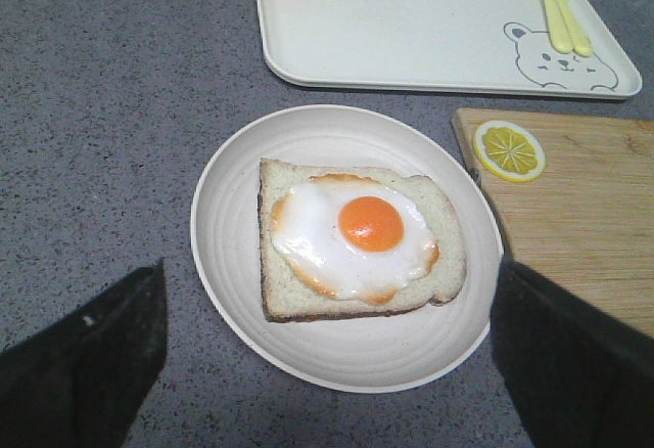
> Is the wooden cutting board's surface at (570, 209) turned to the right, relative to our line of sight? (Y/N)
Y
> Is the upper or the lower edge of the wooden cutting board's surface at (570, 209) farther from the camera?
upper
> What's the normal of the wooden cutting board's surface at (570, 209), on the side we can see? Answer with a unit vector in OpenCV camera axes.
[0.24, -0.48, -0.84]
